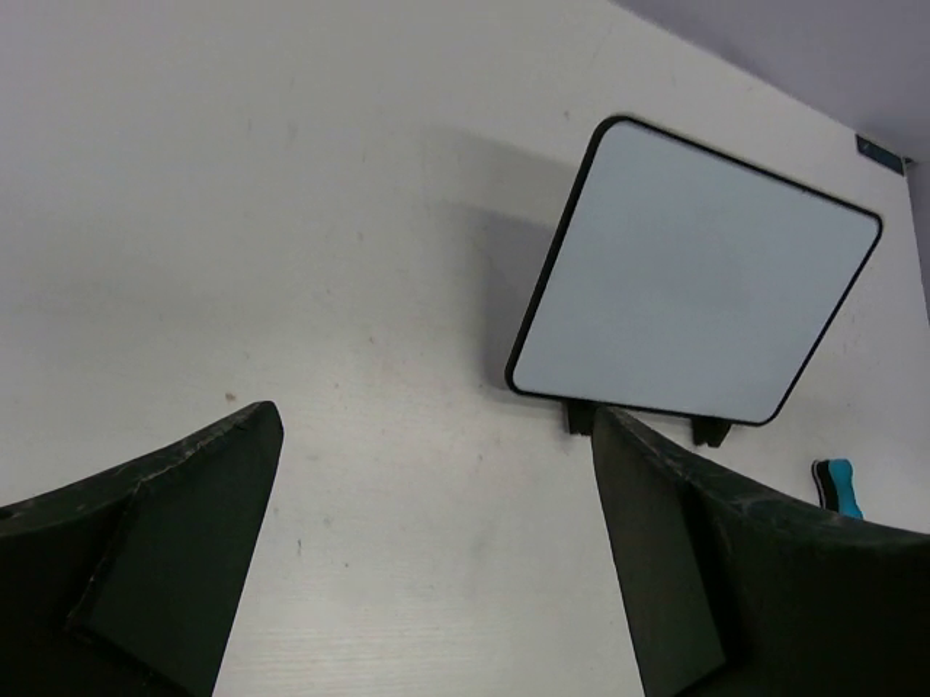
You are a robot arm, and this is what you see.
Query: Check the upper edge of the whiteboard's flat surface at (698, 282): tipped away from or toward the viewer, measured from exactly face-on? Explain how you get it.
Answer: Normal (right, down, forward): x=0.31, y=0.43, z=-0.85
Result: Toward.
